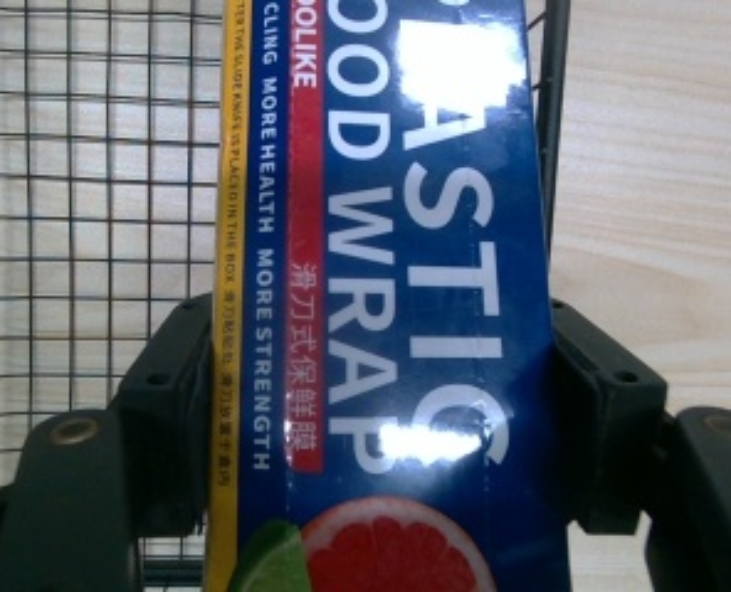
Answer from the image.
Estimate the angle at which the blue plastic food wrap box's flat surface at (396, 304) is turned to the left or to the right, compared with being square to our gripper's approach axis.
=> 3° to the right
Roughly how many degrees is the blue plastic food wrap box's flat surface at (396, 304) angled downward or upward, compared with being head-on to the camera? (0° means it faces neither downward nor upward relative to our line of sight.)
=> 9° upward
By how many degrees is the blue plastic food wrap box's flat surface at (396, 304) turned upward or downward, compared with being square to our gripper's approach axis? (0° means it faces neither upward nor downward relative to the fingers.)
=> 27° upward
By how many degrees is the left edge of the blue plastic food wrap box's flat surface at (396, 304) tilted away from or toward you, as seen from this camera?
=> 11° toward me
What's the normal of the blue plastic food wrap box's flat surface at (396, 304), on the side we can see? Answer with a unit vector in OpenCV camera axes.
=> x=0.14, y=-0.17, z=-0.97
